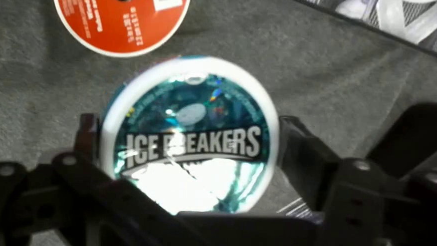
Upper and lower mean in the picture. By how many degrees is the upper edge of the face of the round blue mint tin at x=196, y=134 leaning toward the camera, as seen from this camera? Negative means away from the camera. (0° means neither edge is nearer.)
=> 15
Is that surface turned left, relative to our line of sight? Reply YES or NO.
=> NO
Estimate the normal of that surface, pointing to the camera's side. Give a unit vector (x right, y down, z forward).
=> [0.35, 0.21, -0.91]
